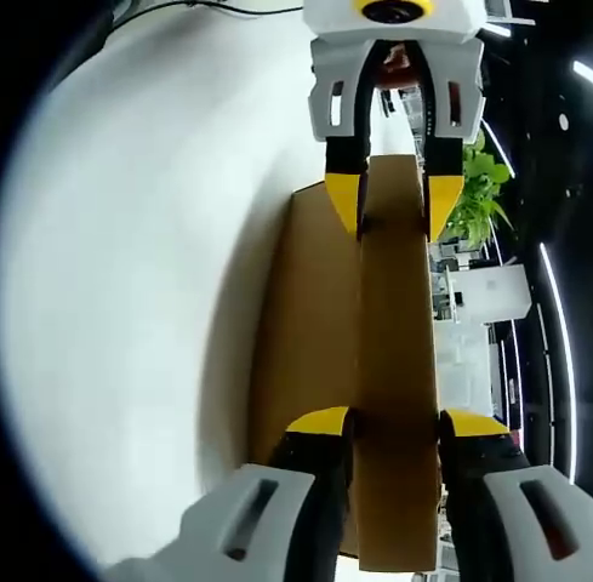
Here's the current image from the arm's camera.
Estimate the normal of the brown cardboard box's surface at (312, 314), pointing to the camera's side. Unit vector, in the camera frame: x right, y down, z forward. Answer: (-0.63, -0.44, -0.64)
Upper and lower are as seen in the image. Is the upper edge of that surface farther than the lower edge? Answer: yes
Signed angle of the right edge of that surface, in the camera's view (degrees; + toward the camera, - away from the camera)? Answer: 40
